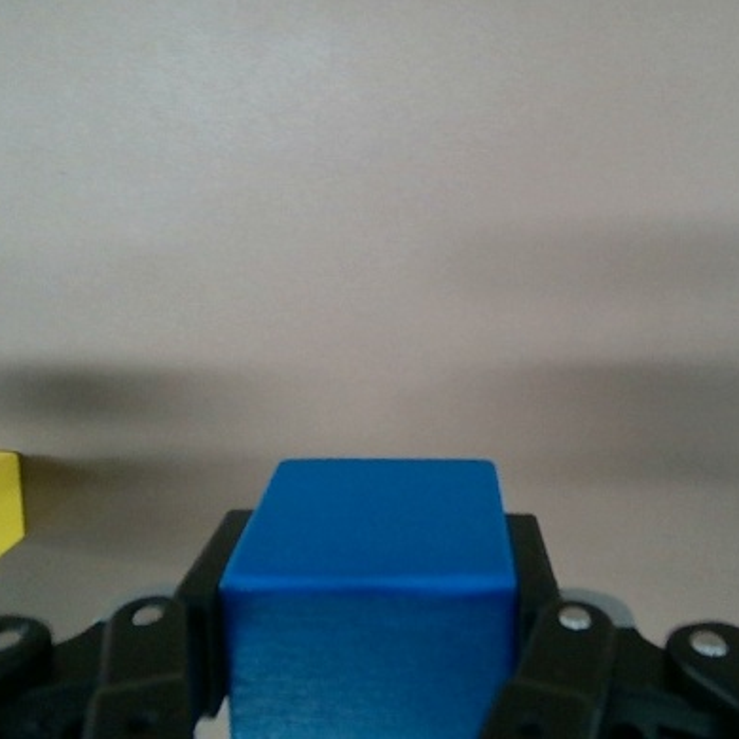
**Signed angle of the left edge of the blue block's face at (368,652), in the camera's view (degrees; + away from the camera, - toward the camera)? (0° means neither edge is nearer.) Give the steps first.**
Normal (right, down, forward): x=-0.08, y=0.23, z=-0.97
Result: 5

